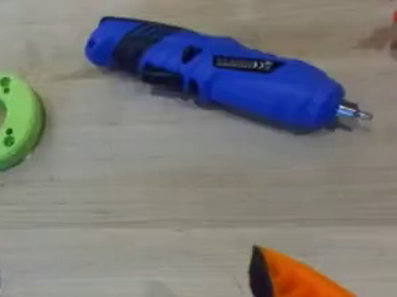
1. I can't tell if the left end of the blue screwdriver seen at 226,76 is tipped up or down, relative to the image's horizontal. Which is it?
up
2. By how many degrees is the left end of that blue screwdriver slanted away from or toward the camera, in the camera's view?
away by 15 degrees
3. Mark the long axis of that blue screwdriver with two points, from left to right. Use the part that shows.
89,32 and 369,122
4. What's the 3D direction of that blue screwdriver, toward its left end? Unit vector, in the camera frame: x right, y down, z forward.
[-0.91, -0.35, 0.23]
